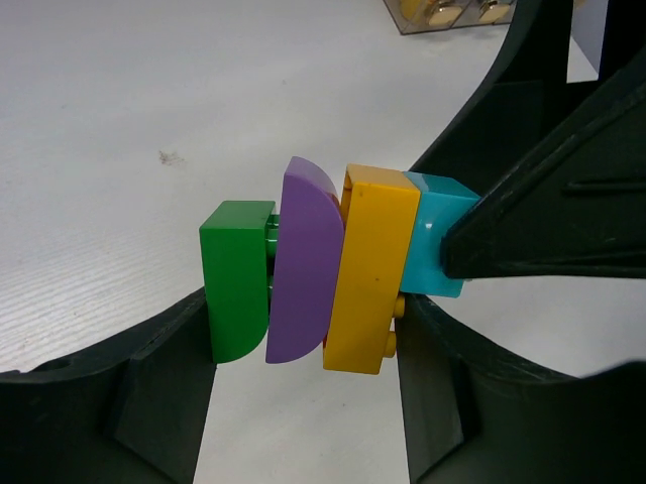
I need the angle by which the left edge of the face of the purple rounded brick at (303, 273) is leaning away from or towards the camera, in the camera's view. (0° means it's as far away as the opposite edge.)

Away by 3 degrees

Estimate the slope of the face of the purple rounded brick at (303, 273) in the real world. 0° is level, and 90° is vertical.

43 degrees

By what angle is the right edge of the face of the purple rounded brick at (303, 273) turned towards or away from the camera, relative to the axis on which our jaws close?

0 degrees

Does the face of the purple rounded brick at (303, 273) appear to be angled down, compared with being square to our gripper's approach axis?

Nope

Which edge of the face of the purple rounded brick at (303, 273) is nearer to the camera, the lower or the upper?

Upper

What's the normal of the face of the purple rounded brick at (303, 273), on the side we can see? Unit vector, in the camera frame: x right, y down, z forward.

(0.00, 0.35, -0.94)

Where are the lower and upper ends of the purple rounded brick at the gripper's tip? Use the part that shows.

(295, 365) and (316, 159)

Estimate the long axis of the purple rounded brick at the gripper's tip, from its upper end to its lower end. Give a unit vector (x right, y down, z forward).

(-0.10, 0.93, 0.34)

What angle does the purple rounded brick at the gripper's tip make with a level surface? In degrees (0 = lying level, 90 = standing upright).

39 degrees

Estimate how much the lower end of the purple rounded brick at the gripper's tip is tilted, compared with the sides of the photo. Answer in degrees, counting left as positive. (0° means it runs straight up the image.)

6

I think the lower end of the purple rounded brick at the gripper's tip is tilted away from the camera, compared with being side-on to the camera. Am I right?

Yep

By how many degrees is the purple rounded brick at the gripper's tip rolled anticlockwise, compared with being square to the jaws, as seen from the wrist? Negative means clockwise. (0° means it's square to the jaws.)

-7

